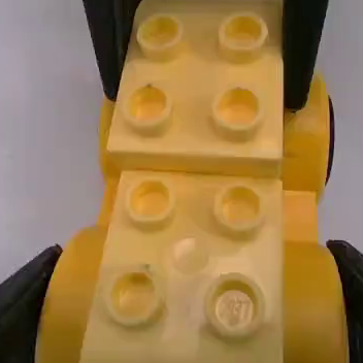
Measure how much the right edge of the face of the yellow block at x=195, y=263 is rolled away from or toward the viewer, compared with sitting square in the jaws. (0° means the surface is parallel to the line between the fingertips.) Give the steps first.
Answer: Normal (right, down, forward): x=-0.07, y=-0.40, z=-0.91
Line between the fingertips: x=1.00, y=0.00, z=-0.04
Result: 2° toward the viewer
